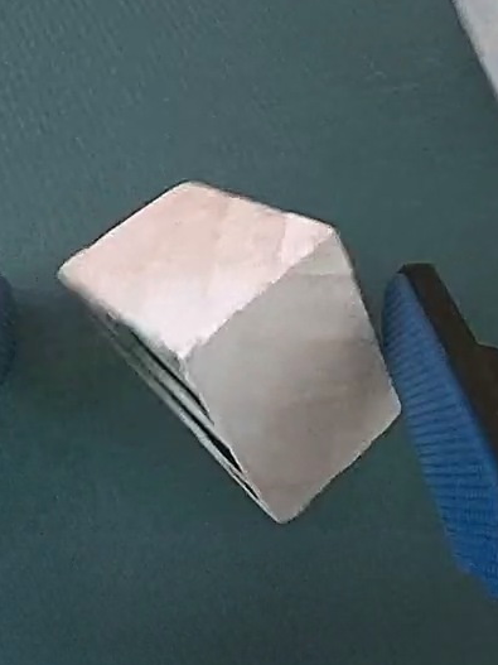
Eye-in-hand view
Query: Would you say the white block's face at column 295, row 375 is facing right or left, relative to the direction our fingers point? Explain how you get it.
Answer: Normal (right, down, forward): x=0.53, y=0.43, z=-0.73
Fingers: x=-0.06, y=-0.56, z=0.83
Result: right
